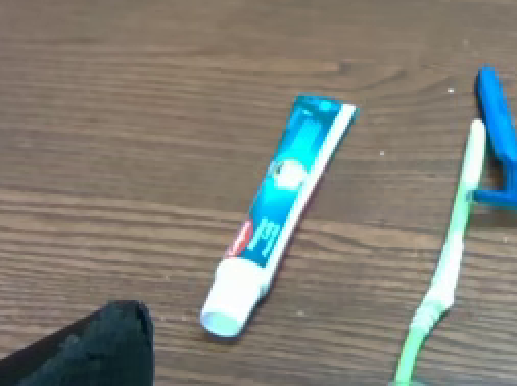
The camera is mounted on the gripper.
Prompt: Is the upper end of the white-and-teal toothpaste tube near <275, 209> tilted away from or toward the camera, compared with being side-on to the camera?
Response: away

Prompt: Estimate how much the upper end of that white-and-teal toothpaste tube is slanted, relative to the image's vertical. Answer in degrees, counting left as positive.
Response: -26

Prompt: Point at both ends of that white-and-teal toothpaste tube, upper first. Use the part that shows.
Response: <331, 96> and <215, 334>

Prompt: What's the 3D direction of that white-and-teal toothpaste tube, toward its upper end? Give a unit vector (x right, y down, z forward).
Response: x=0.34, y=-0.68, z=0.65

